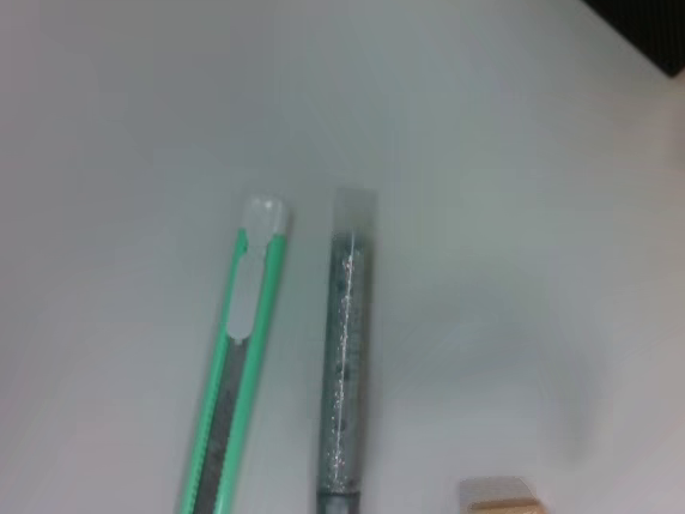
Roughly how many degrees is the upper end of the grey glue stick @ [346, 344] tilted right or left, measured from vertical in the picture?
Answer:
Right by 3 degrees.
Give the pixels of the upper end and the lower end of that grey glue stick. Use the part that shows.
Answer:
[353, 189] and [339, 513]
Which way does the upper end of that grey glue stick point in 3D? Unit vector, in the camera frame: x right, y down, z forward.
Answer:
(0.04, -0.97, 0.23)
